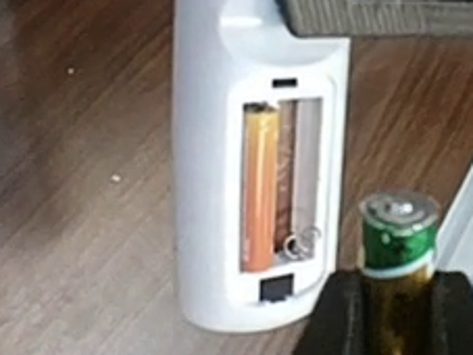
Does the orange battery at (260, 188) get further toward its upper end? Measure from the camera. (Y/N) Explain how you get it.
Ends: upper (263, 105); lower (258, 270)
Axis, lower to upper (right, down, forward): [0.03, -0.93, -0.37]
Result: N
